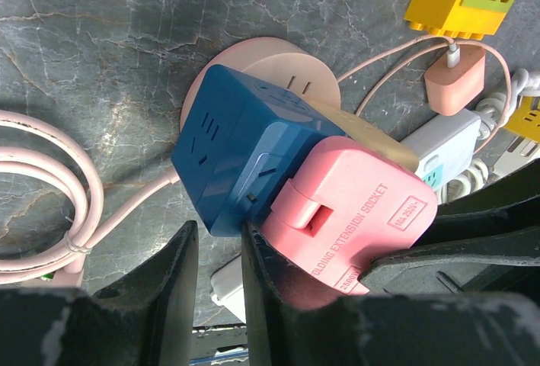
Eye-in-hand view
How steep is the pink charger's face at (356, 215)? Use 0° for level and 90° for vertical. 29 degrees
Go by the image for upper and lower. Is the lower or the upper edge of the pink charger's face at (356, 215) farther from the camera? the lower edge
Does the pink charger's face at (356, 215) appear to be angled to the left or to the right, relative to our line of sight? to the right
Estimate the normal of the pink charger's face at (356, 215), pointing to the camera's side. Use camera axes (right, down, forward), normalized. [0.16, 0.39, -0.91]
